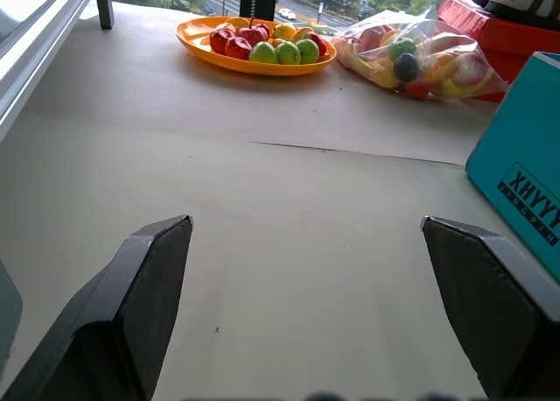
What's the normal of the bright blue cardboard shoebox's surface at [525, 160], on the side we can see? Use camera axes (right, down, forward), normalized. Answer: x=-0.96, y=-0.03, z=-0.27
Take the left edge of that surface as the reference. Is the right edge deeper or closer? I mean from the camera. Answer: closer
